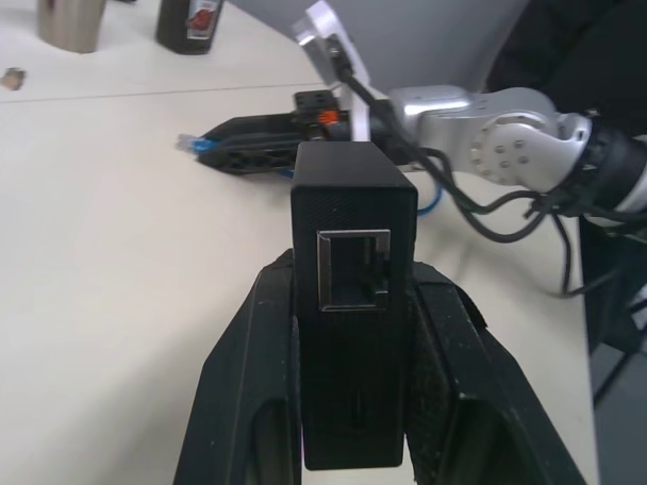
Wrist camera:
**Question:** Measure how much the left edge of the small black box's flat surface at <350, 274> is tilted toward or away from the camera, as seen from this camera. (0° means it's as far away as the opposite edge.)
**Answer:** 6 degrees toward

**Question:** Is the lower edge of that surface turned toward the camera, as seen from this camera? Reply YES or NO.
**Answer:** NO

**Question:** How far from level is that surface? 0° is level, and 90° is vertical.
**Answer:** 64 degrees

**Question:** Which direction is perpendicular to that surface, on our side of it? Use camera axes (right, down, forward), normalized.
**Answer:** [0.03, 0.14, -0.99]

